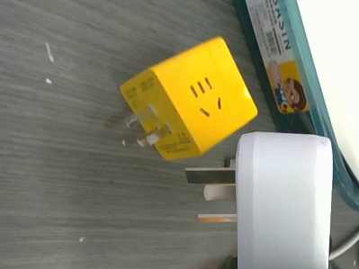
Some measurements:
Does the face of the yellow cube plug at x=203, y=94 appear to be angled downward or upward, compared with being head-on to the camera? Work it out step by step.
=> Normal (right, down, forward): x=0.43, y=-0.12, z=-0.90
Result: Upward
